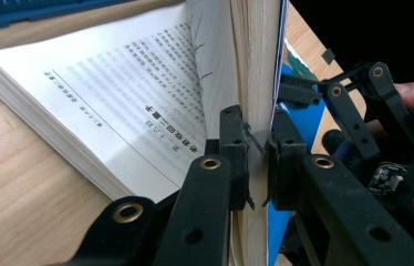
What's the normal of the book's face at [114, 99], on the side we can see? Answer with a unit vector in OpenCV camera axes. (0.46, -0.39, -0.80)
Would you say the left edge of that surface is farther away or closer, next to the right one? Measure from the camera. Closer.
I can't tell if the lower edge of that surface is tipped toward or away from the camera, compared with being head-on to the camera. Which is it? Toward the camera.
